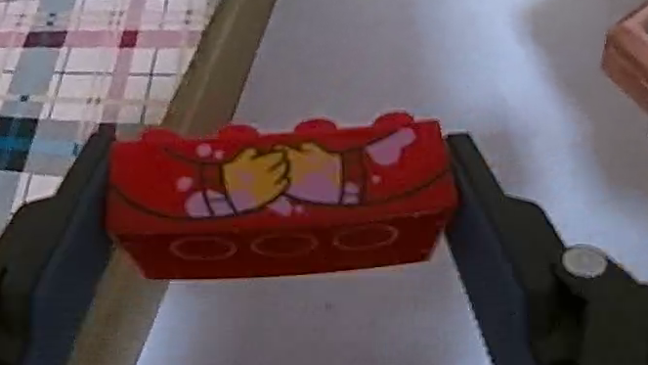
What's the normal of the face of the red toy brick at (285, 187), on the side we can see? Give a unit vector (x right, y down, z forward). [0.02, -0.42, -0.91]
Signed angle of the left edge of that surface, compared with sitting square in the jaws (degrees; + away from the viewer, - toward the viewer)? 3
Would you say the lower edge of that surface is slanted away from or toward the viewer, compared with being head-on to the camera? toward the viewer
